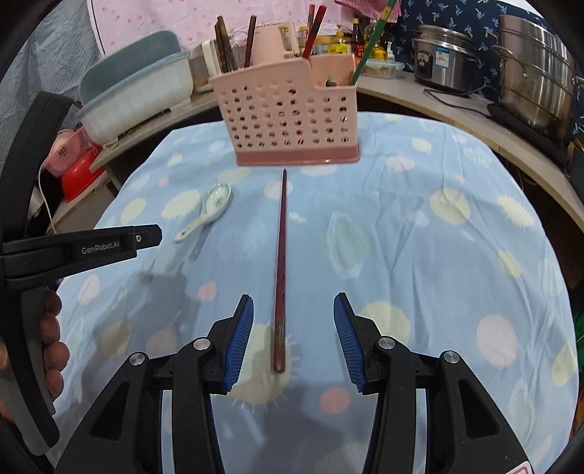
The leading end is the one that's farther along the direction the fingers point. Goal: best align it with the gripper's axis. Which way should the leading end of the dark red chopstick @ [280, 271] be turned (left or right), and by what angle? 0°.
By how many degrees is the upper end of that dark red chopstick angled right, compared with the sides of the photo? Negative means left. 2
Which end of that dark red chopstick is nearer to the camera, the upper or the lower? The lower end.
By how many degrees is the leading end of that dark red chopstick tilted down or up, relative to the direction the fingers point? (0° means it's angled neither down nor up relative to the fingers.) Up by 35°.
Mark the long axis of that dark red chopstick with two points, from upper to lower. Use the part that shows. [285, 169] and [278, 373]
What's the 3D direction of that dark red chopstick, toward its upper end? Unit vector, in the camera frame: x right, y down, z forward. x=0.00, y=-0.74, z=0.67
